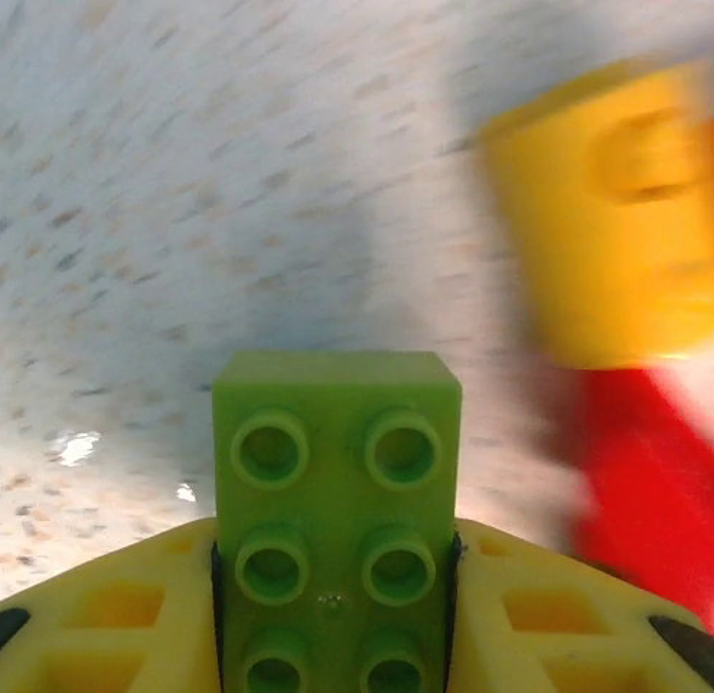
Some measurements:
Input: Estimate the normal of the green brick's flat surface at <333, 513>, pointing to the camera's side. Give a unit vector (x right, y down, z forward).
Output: x=0.08, y=0.15, z=-0.98
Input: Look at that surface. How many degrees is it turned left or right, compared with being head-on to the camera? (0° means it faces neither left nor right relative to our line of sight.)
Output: right by 3 degrees
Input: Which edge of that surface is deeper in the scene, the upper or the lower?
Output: the lower edge
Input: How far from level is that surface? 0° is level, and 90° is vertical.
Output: 1 degree
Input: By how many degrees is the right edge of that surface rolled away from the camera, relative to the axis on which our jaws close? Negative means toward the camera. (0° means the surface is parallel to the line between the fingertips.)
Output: 3
